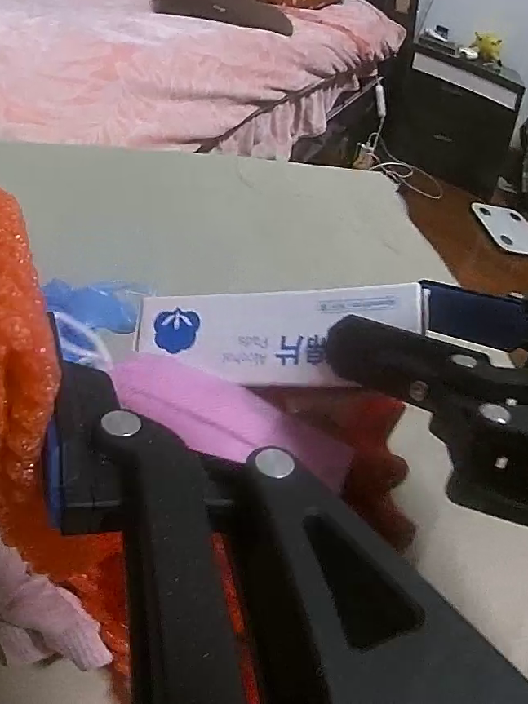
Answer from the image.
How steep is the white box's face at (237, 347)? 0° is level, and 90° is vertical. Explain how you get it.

Normal (right, down, forward): [-0.10, -0.18, -0.98]
Up: [0.29, -0.66, -0.69]
Result: 40 degrees.

